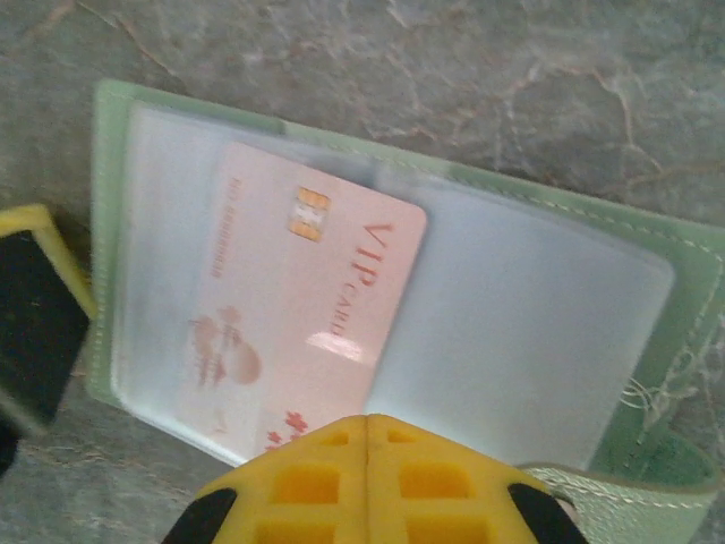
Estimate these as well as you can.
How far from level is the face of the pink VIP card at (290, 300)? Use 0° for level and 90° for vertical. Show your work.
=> Normal (right, down, forward): (-0.37, 0.18, -0.91)
Up: (-0.36, 0.19, -0.92)
Result: 1 deg
